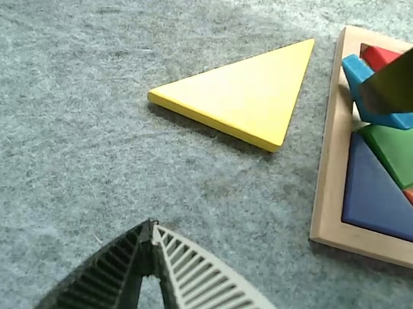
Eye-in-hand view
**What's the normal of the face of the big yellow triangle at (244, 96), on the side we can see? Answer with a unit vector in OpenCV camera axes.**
x=0.21, y=-0.36, z=-0.91

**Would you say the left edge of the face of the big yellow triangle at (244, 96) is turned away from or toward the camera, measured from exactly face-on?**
Toward

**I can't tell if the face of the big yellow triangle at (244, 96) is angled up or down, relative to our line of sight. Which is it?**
Up

